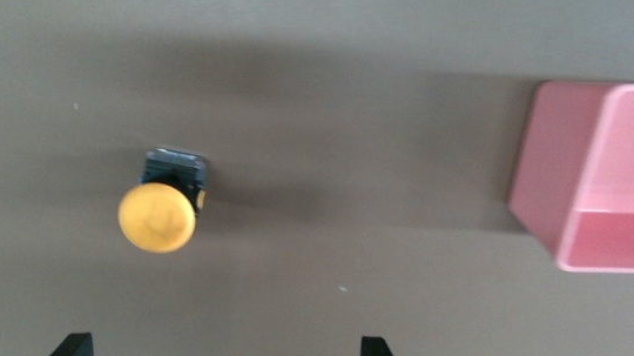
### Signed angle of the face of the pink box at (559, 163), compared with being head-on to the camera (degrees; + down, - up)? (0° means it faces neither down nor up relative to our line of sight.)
-7

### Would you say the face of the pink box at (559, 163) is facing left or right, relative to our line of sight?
Left

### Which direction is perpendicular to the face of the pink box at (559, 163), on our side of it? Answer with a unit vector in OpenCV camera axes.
(-0.99, -0.05, -0.09)

